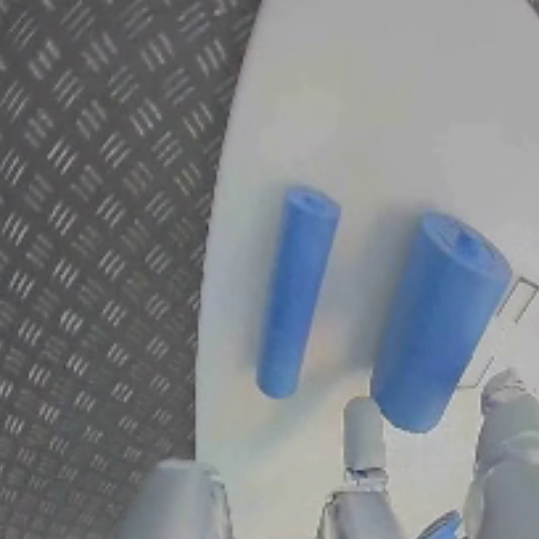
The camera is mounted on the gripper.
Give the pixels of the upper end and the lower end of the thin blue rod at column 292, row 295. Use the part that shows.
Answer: column 314, row 191 and column 275, row 398
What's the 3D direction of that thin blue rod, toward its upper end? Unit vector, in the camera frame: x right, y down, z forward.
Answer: [0.17, -0.91, -0.37]
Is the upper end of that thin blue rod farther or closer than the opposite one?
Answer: Closer.
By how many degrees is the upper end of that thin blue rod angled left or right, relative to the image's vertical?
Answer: 11 degrees right.
